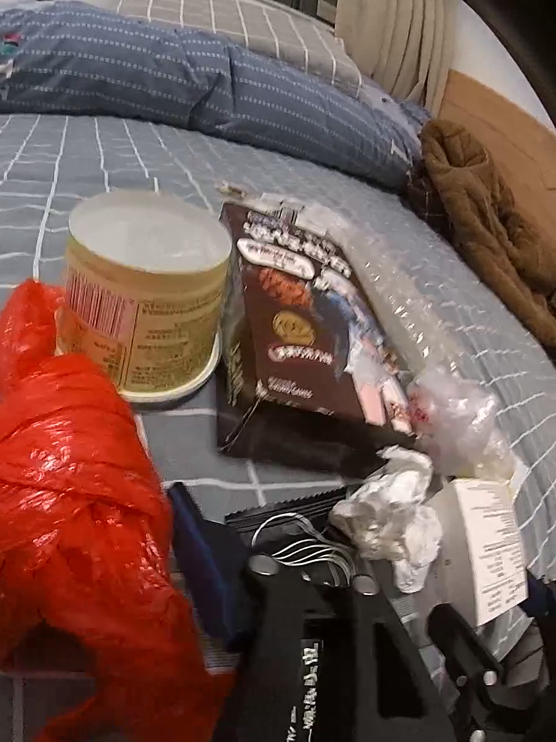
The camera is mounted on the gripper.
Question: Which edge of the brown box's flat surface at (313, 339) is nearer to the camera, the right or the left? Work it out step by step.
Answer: Normal (right, down, forward): [0.45, -0.60, -0.66]
Result: the left edge

